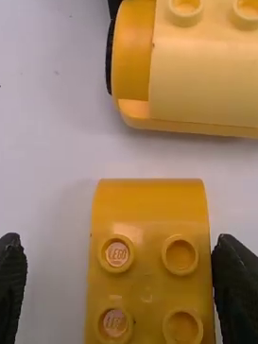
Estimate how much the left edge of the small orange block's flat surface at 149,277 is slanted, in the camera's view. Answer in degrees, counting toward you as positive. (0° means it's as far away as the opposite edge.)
4
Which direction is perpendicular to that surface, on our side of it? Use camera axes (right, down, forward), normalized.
[0.01, -0.21, -0.98]
